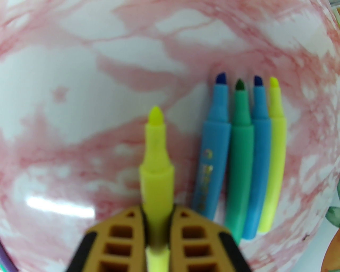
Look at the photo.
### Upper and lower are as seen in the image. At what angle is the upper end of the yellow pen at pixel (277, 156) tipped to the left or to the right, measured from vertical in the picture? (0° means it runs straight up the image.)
4° to the right.

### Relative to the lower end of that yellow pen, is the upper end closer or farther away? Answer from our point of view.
Closer.

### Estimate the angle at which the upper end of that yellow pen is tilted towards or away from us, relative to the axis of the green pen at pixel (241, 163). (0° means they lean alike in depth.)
0°.

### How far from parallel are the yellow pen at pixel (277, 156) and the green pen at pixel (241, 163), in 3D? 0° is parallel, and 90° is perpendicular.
1°.

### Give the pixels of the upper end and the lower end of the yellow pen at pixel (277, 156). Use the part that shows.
(274, 77) and (264, 233)

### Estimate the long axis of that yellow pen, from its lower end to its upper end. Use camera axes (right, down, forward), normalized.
[-0.07, -0.99, -0.13]

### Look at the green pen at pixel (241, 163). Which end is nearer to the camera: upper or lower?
The upper end.

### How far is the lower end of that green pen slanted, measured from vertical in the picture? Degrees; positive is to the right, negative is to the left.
-3

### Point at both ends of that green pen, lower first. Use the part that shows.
(230, 244) and (238, 79)

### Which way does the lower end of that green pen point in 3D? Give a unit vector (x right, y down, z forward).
[0.06, 0.99, 0.13]

